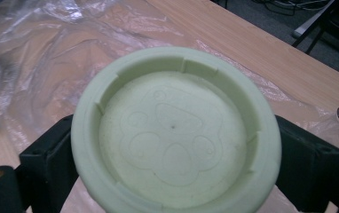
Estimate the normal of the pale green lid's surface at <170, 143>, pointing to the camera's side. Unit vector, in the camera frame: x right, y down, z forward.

[0.09, -0.44, -0.89]

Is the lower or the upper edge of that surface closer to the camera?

the lower edge

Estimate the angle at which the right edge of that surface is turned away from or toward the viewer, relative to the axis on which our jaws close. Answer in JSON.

{"direction": "none", "degrees": 0}

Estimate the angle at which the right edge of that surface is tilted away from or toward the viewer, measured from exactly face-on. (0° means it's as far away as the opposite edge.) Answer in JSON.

{"direction": "away", "degrees": 6}

